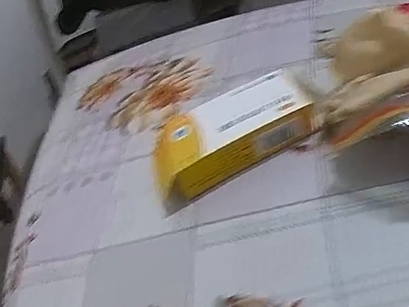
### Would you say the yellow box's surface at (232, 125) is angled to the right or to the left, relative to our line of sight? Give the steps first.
Normal (right, down, forward): (-0.37, -0.72, -0.59)
Result: left

